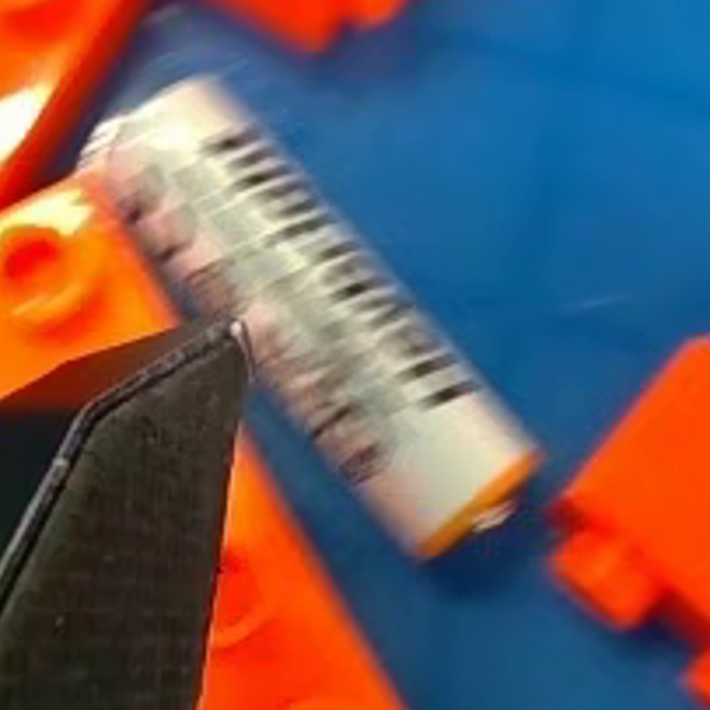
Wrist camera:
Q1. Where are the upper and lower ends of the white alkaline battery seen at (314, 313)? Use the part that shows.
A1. (133, 100) and (491, 521)

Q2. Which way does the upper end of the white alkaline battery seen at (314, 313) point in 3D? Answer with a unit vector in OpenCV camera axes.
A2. (-0.64, -0.75, 0.17)

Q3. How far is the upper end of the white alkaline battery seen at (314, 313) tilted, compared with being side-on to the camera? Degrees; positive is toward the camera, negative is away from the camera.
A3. -13

